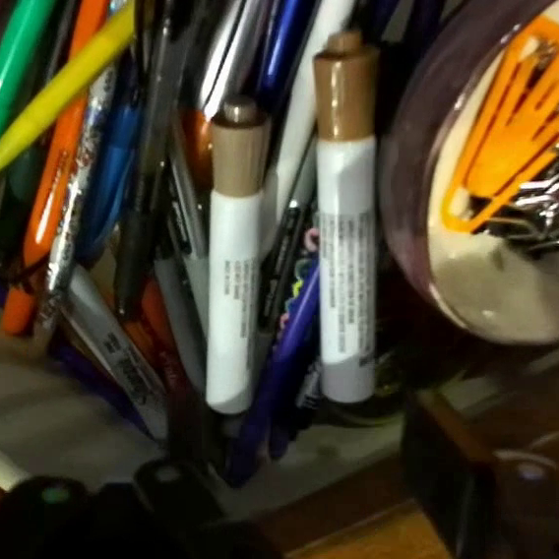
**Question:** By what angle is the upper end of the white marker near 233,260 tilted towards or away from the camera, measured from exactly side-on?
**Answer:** 31 degrees towards the camera

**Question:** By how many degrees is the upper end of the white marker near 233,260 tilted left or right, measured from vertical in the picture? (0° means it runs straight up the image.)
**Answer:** 3 degrees right

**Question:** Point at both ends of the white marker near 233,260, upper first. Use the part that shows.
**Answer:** 241,96 and 226,413

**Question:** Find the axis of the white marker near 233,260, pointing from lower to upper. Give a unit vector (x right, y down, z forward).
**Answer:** [0.07, -0.86, -0.51]

